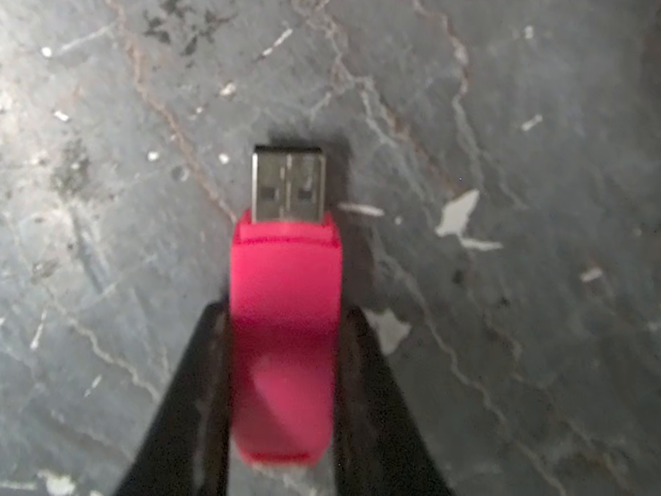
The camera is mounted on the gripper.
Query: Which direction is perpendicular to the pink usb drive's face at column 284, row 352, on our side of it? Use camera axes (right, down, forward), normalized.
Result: [0.09, 0.43, -0.90]
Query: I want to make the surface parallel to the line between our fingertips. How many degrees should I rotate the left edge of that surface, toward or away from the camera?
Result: Turn it away from the camera by 1 degree.
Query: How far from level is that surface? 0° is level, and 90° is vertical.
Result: 7 degrees.
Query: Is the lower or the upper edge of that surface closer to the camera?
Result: Upper.
